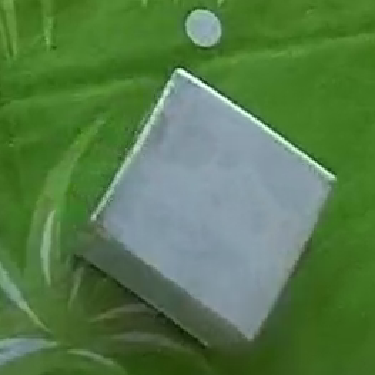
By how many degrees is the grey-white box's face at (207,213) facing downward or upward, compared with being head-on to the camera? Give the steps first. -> Normal (right, down, forward): [0.25, -0.19, -0.95]
Result: up by 9°
